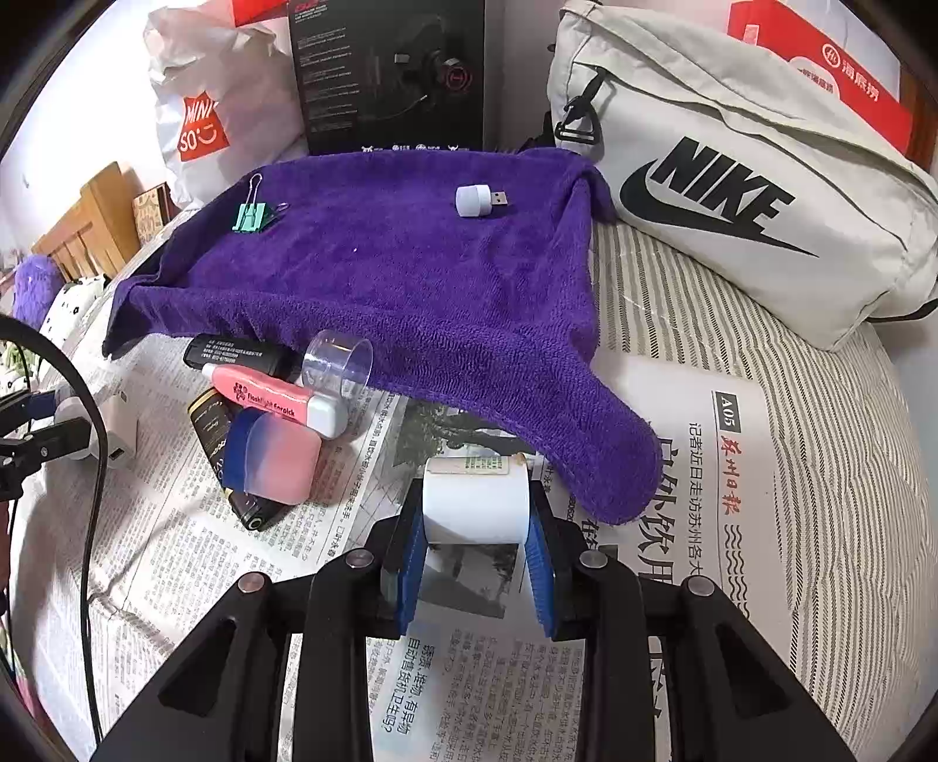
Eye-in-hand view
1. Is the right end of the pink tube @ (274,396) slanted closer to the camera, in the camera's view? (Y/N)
Y
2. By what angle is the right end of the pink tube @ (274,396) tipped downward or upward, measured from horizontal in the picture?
Downward by 20 degrees.
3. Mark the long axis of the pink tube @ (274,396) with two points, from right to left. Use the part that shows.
(348,421) and (202,369)
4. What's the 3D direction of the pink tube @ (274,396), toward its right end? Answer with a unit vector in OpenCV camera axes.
[0.96, 0.24, -0.17]
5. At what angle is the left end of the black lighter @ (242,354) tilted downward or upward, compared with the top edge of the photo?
Upward by 9 degrees.
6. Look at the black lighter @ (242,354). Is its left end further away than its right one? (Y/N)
Y
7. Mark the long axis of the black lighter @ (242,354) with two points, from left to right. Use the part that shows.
(184,345) and (300,363)
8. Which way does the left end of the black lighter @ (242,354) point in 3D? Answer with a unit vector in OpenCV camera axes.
[-0.98, -0.16, 0.14]
